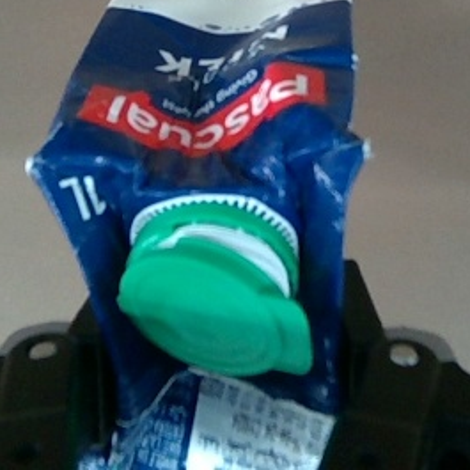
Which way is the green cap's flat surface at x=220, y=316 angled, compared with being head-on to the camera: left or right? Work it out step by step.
Normal (right, down, forward): [-0.24, 0.67, -0.70]
Result: Left

